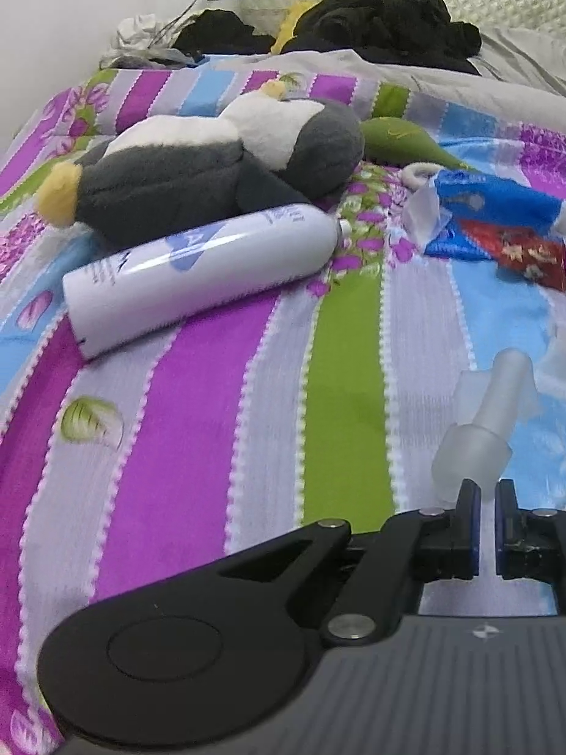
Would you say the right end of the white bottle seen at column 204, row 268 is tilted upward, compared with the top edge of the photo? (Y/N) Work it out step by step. Ends: right column 346, row 227; left column 70, row 323
Result: Y
